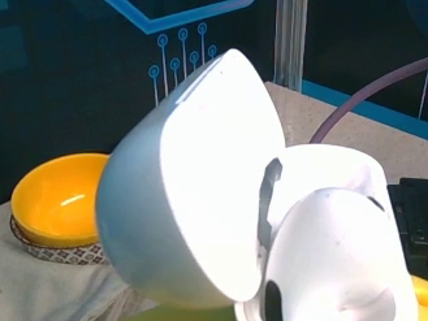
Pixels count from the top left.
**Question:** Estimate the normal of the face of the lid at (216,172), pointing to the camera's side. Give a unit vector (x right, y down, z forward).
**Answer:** x=0.86, y=-0.37, z=-0.35

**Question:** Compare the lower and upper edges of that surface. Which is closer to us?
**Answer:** The lower edge

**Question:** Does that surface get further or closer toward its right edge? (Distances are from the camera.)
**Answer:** Further

